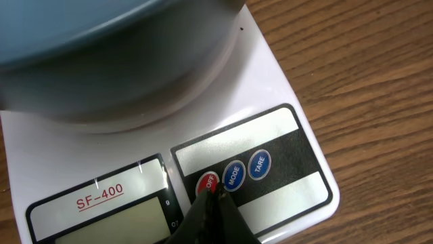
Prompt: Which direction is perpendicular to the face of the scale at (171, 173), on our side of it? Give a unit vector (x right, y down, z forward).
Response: [0.03, -0.19, -0.98]

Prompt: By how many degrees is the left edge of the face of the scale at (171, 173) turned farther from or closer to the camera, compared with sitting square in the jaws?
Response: Closer to the camera by 2°.

